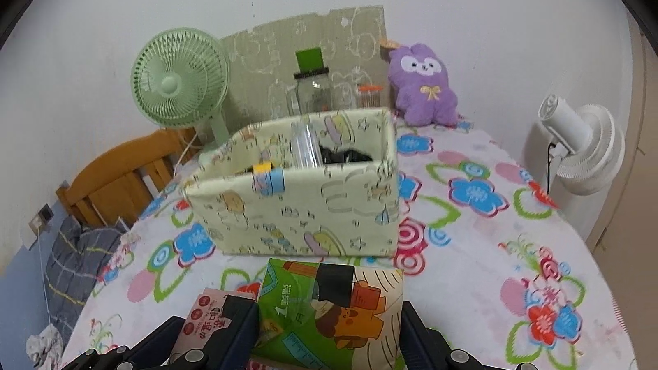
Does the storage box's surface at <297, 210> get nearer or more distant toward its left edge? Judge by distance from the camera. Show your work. Normal (right, down, forward): (-0.15, 0.55, -0.83)
Result: More distant
